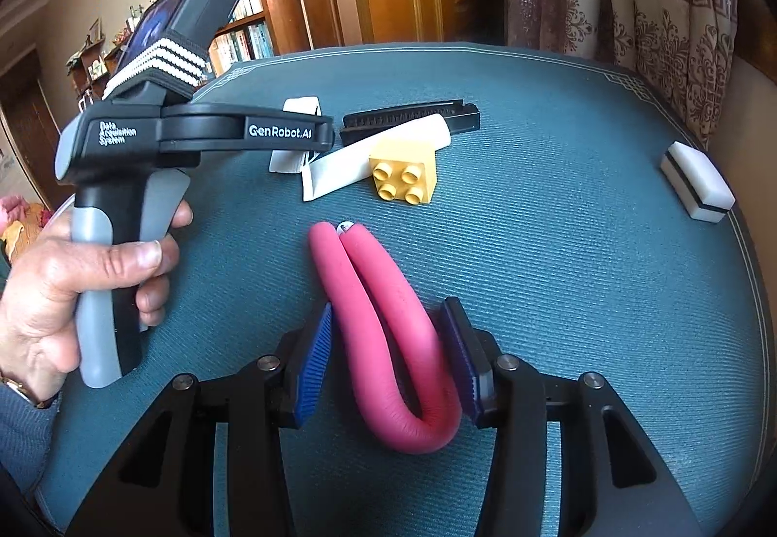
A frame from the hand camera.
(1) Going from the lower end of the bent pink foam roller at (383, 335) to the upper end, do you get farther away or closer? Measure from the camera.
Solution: farther away
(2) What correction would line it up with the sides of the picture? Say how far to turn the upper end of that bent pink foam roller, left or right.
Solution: turn it right by 23 degrees
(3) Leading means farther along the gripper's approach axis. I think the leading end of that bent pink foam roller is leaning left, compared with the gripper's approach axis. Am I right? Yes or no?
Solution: yes
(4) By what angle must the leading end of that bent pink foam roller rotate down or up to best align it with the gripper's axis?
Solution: turn it down by 34 degrees
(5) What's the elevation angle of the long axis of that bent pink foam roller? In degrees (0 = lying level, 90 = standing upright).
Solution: 2 degrees
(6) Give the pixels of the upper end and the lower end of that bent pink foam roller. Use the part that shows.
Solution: (336, 216) and (435, 450)
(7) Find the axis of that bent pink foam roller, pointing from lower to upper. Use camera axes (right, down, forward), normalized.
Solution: x=-0.37, y=-0.77, z=0.52
